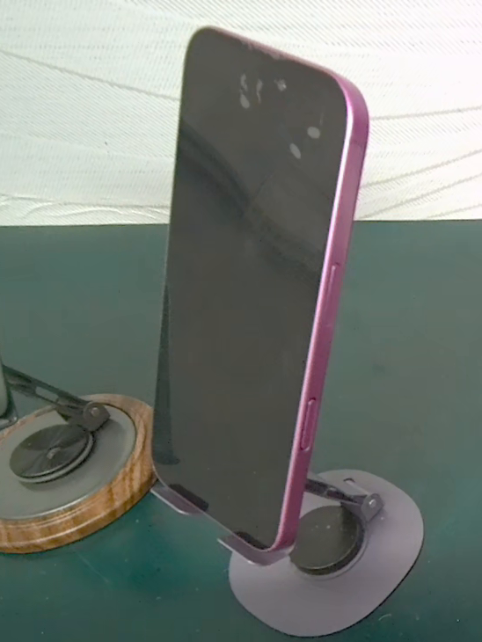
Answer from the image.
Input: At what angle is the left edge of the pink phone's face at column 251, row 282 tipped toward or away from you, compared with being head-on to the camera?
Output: 52 degrees away
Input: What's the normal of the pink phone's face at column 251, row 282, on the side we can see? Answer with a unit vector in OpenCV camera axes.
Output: (-0.79, 0.01, -0.61)
